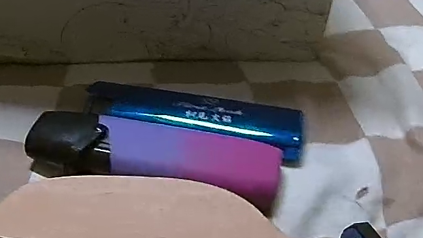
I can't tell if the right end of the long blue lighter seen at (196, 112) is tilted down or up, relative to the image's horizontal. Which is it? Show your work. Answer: Ends: right (306, 132); left (86, 93)
Result: Down
